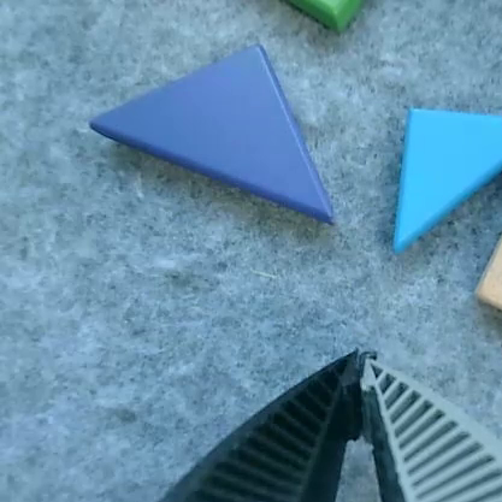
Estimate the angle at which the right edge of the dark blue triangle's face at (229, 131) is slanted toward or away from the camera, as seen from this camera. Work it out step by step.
Normal (right, down, forward): [-0.27, -0.16, -0.95]
Result: Toward by 18 degrees.
